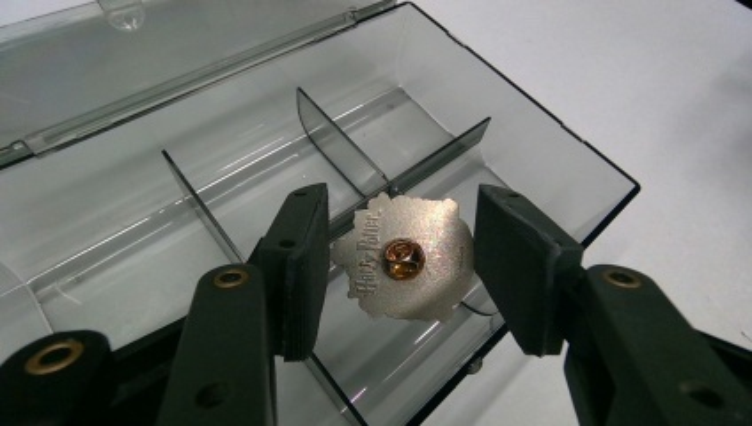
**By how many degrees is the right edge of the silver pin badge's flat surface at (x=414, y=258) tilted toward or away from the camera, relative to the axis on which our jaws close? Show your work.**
Normal (right, down, forward): x=0.00, y=0.00, z=-1.00
Line between the fingertips: x=1.00, y=0.00, z=0.00
Result: 0 degrees.

